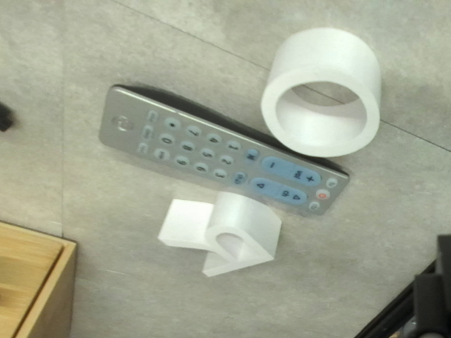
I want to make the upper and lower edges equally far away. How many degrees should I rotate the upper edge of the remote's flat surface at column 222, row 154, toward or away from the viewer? Turn it away from the viewer by 42°
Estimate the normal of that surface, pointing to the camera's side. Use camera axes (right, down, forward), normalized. (-0.15, 0.68, -0.71)
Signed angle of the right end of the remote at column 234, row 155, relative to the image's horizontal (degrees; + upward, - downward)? -22
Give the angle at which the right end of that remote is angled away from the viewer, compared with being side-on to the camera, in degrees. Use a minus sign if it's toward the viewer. 8
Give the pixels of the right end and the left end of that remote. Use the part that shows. column 342, row 198 and column 103, row 103
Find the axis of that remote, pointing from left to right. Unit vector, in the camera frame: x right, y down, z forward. (0.93, 0.35, 0.13)
